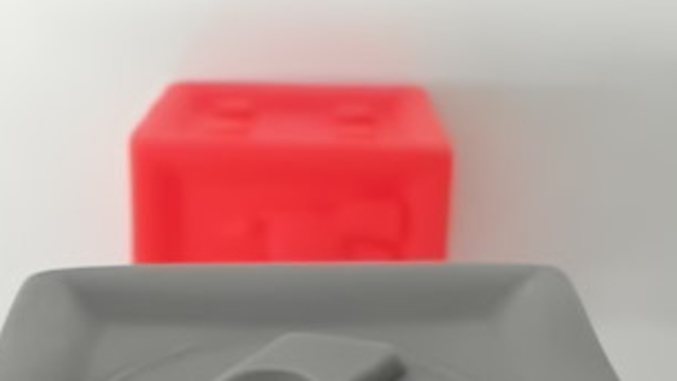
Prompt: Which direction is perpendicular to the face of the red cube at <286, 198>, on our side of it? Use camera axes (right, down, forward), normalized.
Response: [0.00, 0.24, -0.97]

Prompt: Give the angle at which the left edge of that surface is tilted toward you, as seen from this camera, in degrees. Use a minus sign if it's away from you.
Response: -3

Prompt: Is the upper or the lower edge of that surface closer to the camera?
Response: The upper edge

